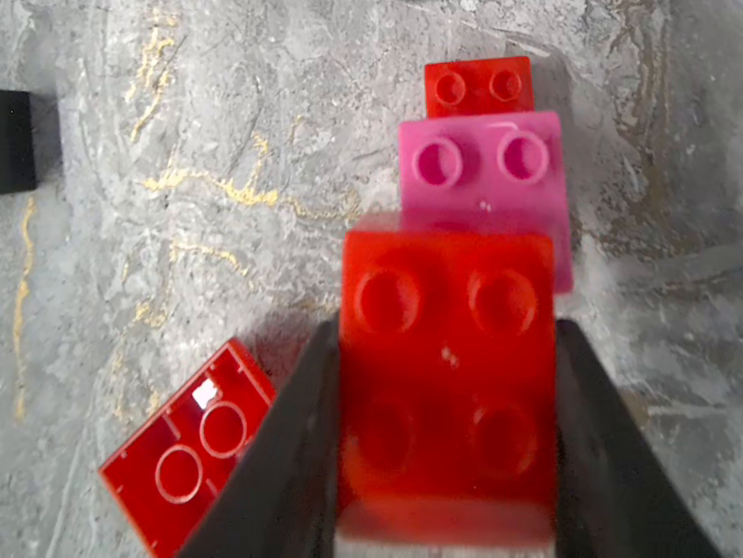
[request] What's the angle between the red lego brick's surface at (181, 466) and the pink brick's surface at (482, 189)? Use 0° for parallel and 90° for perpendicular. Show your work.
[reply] Normal (right, down, forward): x=-0.07, y=0.22, z=-0.97
Other normal: x=-0.18, y=0.29, z=-0.94
Result: 7 deg.
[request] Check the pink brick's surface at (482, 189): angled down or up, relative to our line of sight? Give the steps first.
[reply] Normal (right, down, forward): x=-0.18, y=0.29, z=-0.94
Result: Down.
